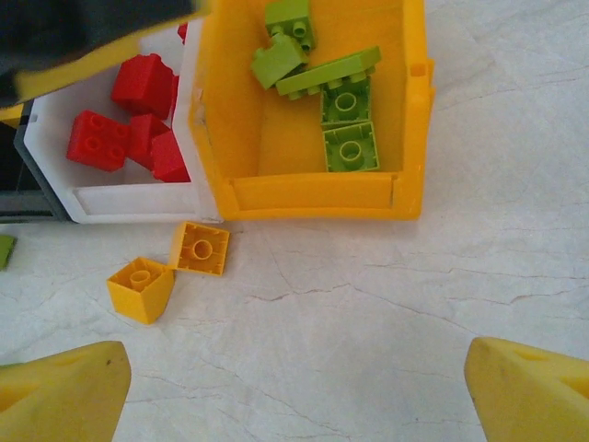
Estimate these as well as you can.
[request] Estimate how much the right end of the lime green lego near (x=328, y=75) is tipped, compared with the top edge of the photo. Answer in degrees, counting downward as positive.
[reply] -18
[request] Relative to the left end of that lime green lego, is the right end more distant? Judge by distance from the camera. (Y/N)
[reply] N
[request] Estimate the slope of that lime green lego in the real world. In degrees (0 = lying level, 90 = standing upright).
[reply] 10°
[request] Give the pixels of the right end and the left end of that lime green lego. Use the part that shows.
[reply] (x=381, y=58) and (x=278, y=92)
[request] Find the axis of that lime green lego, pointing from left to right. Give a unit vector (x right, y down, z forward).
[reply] [0.90, -0.15, -0.41]
